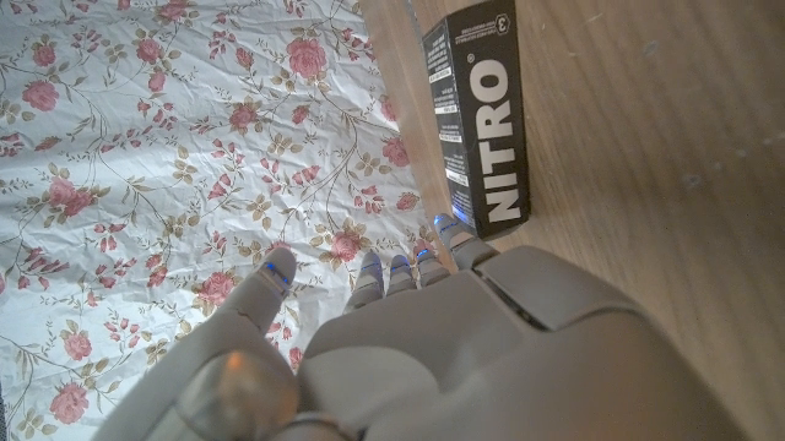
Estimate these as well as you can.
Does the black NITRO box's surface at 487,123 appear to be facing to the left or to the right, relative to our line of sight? Right.
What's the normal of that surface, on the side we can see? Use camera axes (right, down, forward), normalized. [0.17, 0.38, -0.91]
